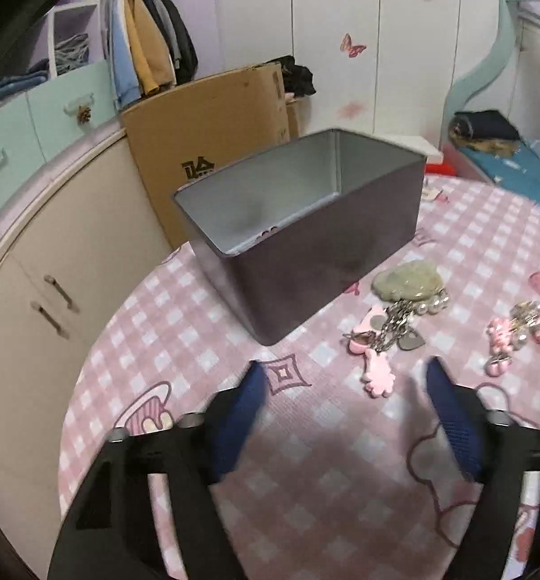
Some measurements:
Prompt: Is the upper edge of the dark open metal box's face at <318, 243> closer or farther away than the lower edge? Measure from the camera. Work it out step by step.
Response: Normal (right, down, forward): (0.55, 0.52, -0.66)
Result: Closer.

